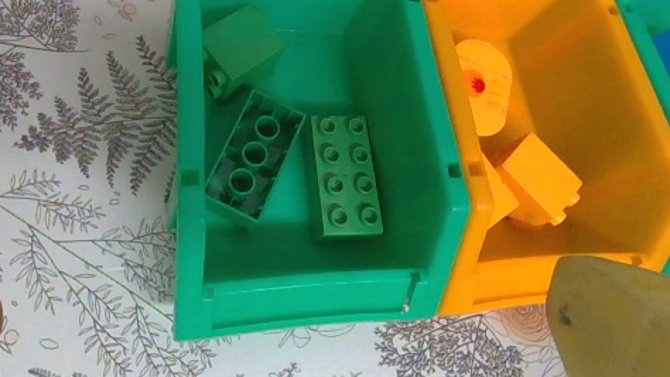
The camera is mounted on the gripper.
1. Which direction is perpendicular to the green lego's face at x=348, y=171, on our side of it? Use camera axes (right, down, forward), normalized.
(0.29, -0.28, -0.92)
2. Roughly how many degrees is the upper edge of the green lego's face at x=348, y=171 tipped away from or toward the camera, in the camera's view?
Away by 19°.
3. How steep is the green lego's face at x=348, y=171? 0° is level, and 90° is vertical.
3°.
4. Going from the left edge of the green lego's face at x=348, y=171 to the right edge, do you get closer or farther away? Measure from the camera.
Farther away.
